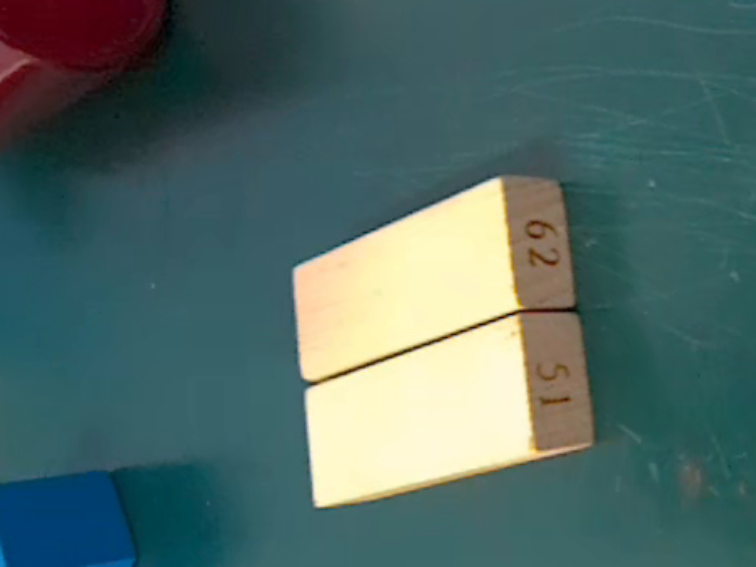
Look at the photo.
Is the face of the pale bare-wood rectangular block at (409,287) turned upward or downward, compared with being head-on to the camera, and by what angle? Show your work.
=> Normal (right, down, forward): (-0.85, -0.01, -0.52)
Result: up by 1 deg
